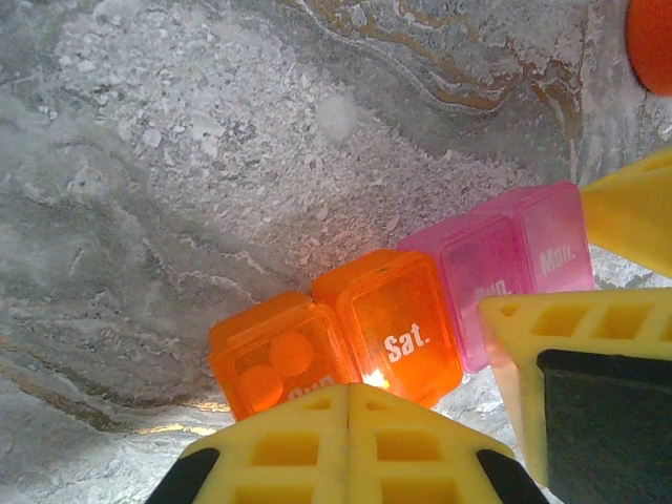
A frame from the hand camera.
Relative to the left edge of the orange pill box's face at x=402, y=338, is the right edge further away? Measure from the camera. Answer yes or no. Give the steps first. Normal (right, down, forward): [0.40, 0.04, -0.91]
Result: yes
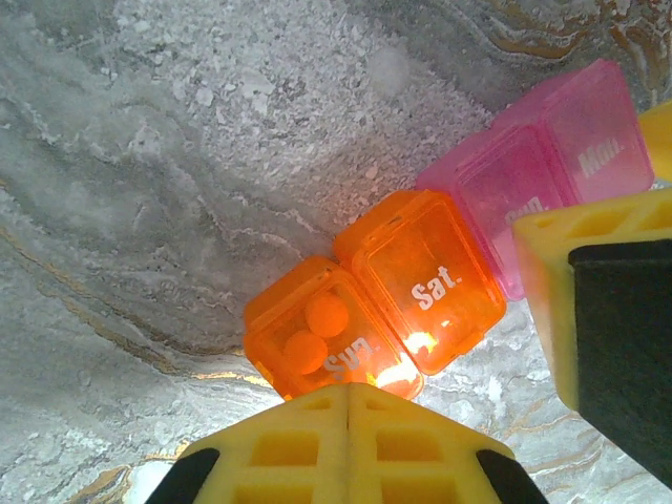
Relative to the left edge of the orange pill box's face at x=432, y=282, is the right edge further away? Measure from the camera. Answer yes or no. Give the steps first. Normal (right, down, forward): [0.26, 0.12, -0.96]
Result: yes
